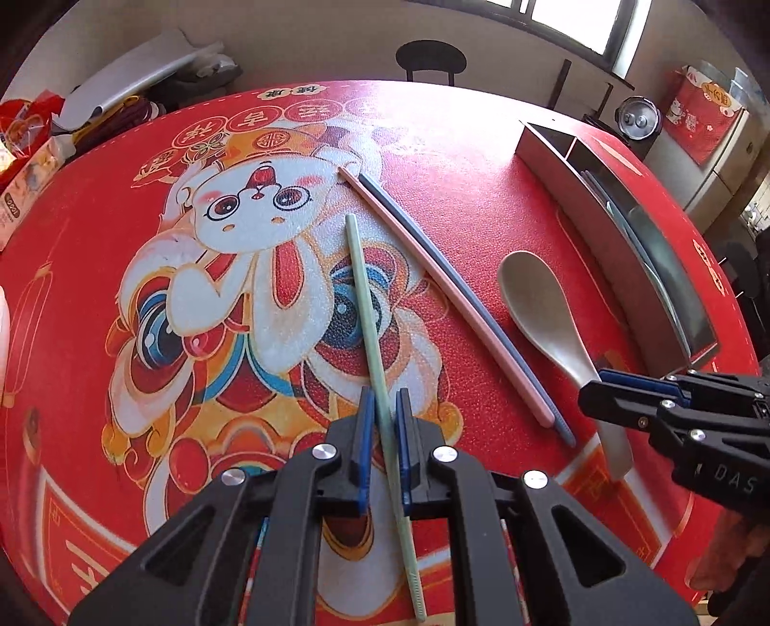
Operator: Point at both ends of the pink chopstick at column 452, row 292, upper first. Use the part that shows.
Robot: column 339, row 167 and column 551, row 427
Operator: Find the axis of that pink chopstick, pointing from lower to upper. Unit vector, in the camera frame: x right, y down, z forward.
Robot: [-0.52, -0.76, 0.39]
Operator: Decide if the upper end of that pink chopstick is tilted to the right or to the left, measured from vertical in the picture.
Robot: left
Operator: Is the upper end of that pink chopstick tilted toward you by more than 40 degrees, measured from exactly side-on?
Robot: nope
